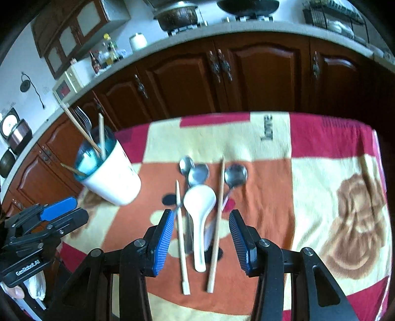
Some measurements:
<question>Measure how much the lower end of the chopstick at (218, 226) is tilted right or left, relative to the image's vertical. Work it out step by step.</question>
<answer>Ends: lower (209, 292); upper (223, 158)
Result: left by 6°</answer>
